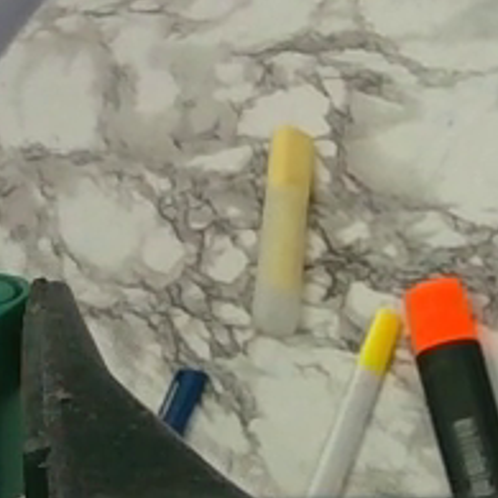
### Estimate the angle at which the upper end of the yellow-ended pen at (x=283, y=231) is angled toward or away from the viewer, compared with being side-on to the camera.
away by 33 degrees

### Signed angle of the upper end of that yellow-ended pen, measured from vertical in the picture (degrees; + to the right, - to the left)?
6

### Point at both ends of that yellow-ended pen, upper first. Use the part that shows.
(x=294, y=127) and (x=272, y=335)

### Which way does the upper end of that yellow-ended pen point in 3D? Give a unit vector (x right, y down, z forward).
x=0.11, y=-0.84, z=0.52

